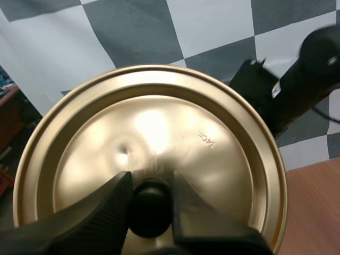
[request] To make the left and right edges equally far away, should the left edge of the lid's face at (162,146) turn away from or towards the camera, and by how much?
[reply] 0 degrees
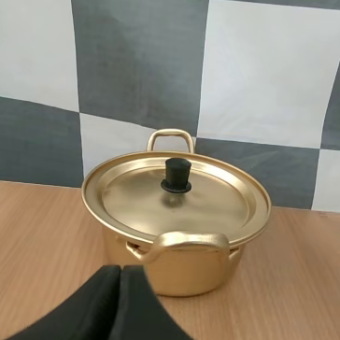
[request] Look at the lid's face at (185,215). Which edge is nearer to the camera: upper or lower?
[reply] The lower edge
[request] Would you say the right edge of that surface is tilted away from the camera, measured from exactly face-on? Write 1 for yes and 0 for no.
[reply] 1
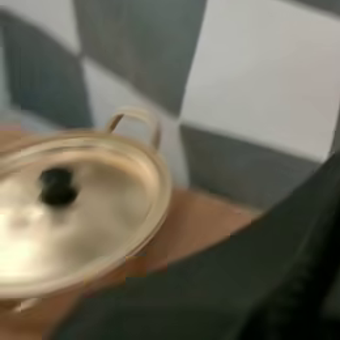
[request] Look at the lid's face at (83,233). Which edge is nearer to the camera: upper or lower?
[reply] The lower edge
